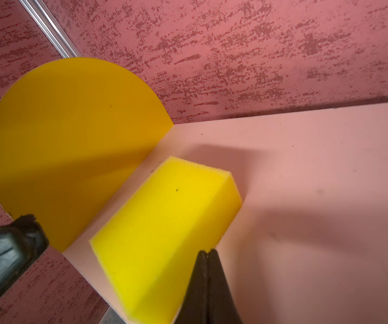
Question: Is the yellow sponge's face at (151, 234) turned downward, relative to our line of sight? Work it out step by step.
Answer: Normal (right, down, forward): x=-0.41, y=-0.71, z=-0.57
Result: nope

